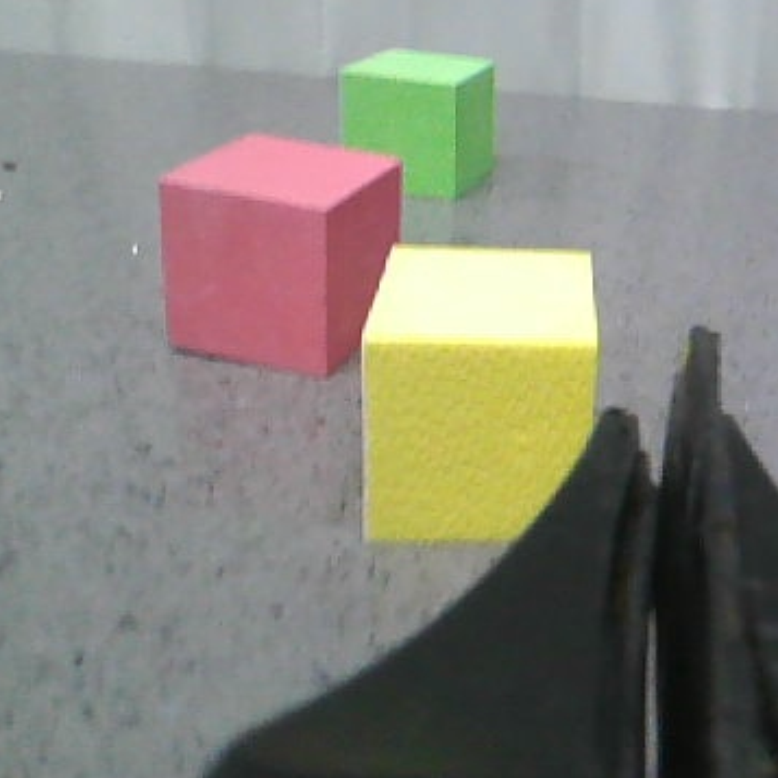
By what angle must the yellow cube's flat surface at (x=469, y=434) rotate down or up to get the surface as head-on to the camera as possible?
Turn it 30° up.
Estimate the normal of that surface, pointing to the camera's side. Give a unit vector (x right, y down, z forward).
(-0.10, 0.46, -0.88)
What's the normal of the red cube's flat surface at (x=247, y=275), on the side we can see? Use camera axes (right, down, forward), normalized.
(-0.41, 0.44, -0.80)
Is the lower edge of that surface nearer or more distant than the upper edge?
More distant.
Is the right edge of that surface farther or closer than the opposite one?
Closer.
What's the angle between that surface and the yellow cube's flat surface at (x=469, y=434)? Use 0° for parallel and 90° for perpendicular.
19°.
